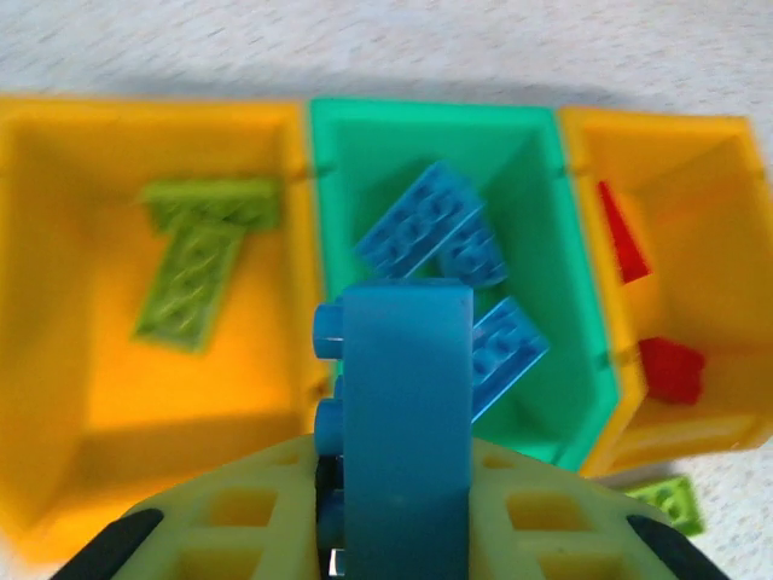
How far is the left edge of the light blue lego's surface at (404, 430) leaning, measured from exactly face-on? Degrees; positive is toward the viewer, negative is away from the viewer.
-1
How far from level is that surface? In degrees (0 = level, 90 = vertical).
24 degrees
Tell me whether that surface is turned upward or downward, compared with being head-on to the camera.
Down
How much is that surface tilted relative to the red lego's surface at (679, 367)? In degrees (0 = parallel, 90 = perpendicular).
22 degrees
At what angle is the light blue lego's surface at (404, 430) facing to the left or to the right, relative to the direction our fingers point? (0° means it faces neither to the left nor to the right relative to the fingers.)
2 degrees left
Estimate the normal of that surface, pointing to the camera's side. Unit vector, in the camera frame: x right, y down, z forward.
[-0.05, 0.09, -0.99]
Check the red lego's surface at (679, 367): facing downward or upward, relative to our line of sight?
Up
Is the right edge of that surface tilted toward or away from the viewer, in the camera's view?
Away
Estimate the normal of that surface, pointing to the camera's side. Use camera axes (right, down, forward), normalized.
[0.11, -0.25, -0.96]
